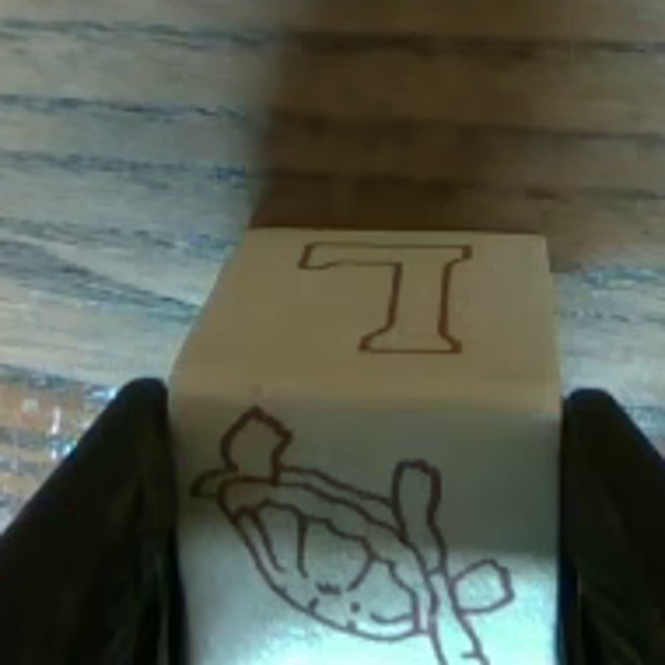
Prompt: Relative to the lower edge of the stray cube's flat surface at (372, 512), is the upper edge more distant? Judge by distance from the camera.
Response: no

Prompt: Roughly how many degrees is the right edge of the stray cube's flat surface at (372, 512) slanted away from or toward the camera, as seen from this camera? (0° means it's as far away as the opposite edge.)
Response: toward the camera by 5 degrees

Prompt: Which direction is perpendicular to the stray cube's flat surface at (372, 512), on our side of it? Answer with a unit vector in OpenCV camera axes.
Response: (-0.11, 0.35, -0.93)

